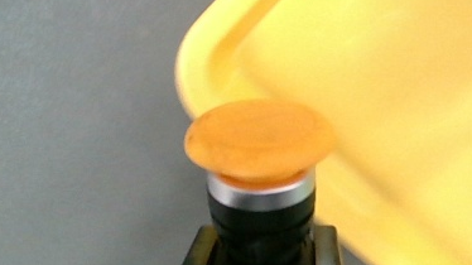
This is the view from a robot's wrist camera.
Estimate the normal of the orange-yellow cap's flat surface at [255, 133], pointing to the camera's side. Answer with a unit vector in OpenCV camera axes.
(-0.02, -0.88, -0.47)
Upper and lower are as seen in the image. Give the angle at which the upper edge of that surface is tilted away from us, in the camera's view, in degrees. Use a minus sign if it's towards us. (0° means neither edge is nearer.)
62
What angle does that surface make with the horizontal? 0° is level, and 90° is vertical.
86°
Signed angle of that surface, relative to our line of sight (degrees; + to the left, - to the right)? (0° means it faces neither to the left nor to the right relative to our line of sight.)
1
